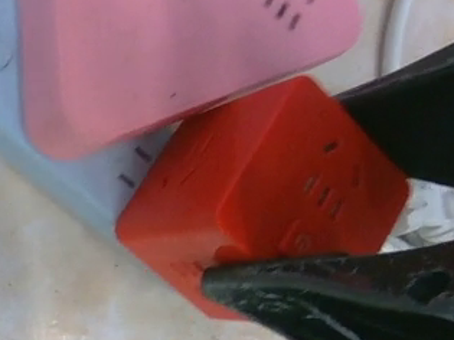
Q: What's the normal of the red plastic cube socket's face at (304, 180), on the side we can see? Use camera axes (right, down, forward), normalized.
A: [0.59, -0.16, -0.79]
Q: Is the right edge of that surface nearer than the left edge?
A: no
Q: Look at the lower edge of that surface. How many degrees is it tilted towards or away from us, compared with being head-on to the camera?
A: 10 degrees towards us
